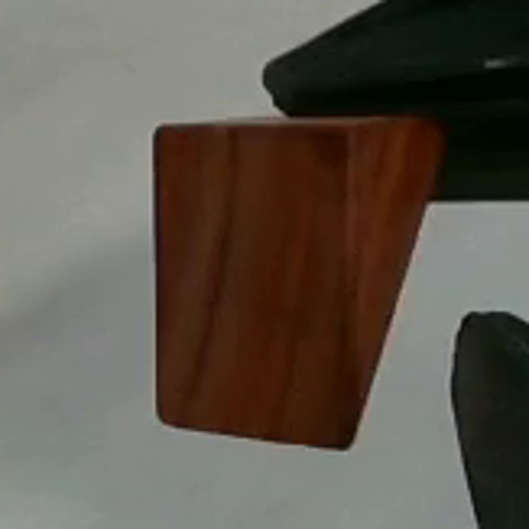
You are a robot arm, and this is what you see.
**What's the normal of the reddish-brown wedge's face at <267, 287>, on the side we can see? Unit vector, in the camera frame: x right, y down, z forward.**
[-0.37, 0.10, -0.93]

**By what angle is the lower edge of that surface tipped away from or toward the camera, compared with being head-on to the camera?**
Away from the camera by 7°

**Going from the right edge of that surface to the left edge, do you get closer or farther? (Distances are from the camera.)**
Farther

